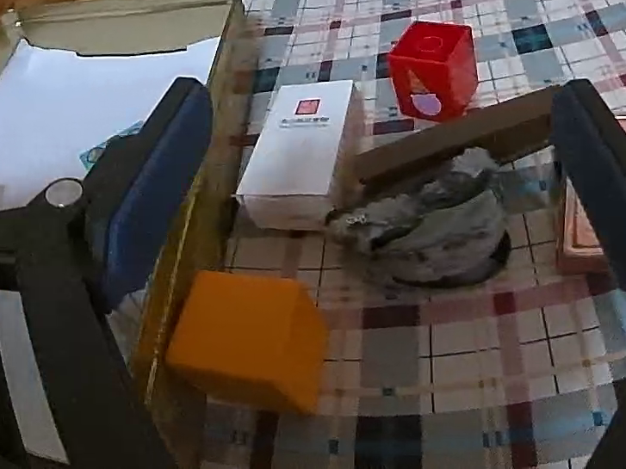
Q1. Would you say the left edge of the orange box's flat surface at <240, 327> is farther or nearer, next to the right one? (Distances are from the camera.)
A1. farther

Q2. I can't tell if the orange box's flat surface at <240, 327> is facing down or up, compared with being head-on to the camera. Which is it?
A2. up

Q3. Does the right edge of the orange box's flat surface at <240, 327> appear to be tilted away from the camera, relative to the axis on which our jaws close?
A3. nope

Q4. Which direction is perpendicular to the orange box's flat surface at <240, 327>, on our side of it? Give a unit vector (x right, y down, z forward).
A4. (-0.26, -0.55, -0.79)

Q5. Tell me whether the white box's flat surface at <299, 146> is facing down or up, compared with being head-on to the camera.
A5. up

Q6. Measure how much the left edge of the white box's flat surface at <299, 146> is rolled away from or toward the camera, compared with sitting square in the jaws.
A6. away by 11°

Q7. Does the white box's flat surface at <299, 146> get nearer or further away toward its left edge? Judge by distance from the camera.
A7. further away

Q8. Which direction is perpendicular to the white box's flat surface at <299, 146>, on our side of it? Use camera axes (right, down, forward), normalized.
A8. (-0.26, -0.56, -0.78)

